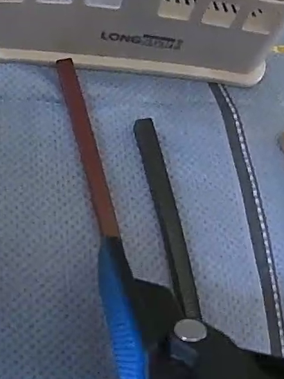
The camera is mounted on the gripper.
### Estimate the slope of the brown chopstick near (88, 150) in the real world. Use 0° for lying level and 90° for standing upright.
1 degree

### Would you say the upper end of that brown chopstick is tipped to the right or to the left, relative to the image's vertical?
To the left

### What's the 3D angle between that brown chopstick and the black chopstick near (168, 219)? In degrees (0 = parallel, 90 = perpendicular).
5 degrees

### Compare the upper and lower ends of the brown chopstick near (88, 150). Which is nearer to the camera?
The lower end

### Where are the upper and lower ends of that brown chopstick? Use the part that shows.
(62, 60) and (112, 239)

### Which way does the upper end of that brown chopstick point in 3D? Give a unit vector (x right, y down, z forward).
[-0.29, -0.91, 0.31]

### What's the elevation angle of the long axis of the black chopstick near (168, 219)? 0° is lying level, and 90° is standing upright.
3 degrees

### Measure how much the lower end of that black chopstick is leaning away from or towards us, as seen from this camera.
18 degrees towards us

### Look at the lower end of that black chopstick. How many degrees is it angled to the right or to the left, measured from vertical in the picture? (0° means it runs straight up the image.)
14 degrees to the right

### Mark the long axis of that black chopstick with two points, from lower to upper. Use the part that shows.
(191, 320) and (141, 119)

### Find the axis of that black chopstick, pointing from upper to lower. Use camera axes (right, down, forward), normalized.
[0.23, 0.90, -0.37]

